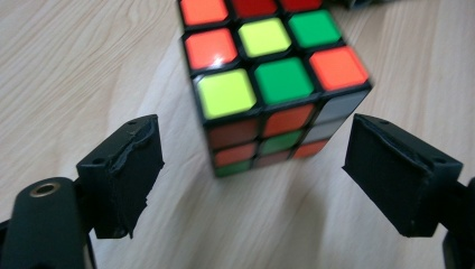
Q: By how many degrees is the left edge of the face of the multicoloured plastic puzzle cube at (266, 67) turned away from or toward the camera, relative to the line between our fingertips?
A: toward by 1°
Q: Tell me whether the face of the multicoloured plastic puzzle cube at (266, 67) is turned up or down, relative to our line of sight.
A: up
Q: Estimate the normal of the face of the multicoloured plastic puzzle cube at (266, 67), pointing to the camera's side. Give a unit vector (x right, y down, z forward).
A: (0.01, -0.39, -0.92)
